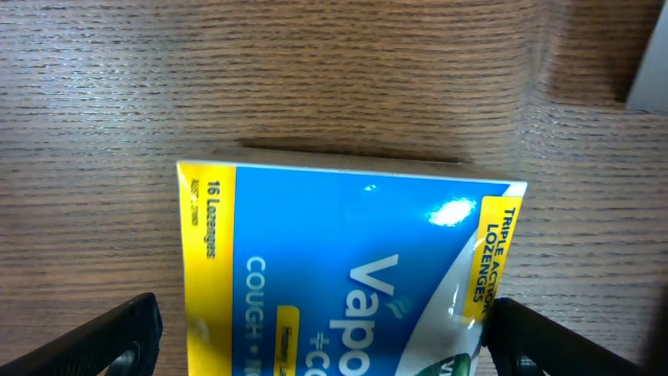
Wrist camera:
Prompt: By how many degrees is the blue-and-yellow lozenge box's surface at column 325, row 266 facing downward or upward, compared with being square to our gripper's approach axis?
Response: upward by 11°

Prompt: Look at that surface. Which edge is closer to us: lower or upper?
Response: the upper edge

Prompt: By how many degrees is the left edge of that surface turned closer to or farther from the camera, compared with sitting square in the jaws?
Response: closer to the camera by 3°

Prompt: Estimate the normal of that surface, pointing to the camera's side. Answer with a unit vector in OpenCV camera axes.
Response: x=0.06, y=0.24, z=-0.97

